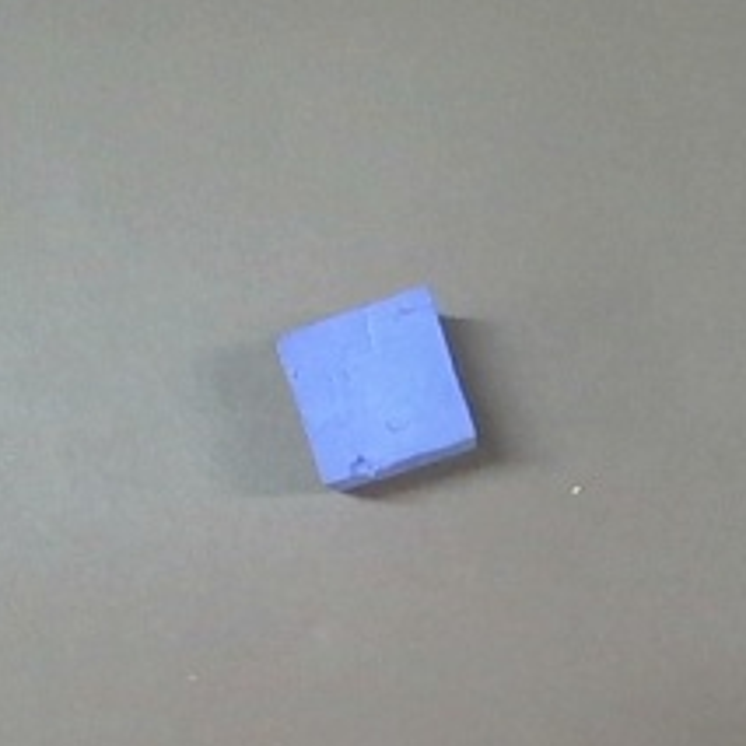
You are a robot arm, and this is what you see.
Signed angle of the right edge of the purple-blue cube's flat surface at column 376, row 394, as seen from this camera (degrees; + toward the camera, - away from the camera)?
3
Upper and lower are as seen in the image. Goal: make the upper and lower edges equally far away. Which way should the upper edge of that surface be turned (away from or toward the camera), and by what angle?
turn it 5 degrees toward the camera
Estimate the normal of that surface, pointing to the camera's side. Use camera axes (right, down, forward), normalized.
[-0.06, -0.11, -0.99]
